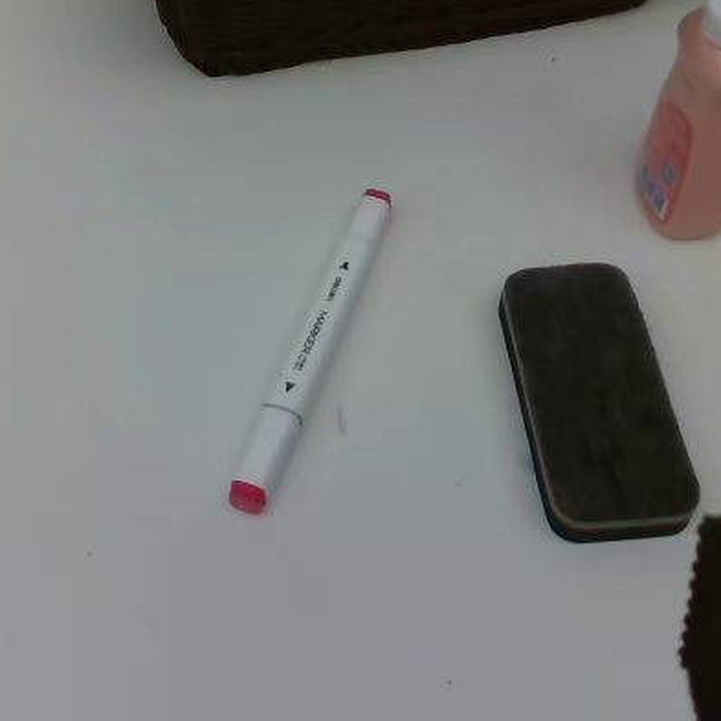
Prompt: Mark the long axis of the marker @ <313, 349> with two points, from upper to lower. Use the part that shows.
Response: <385, 192> and <240, 509>

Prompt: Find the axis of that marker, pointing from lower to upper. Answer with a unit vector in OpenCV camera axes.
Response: (0.34, -0.79, 0.52)

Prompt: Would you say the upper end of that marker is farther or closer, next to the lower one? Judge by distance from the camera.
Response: Farther.

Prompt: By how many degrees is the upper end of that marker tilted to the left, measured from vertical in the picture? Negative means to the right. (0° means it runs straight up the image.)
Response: -25

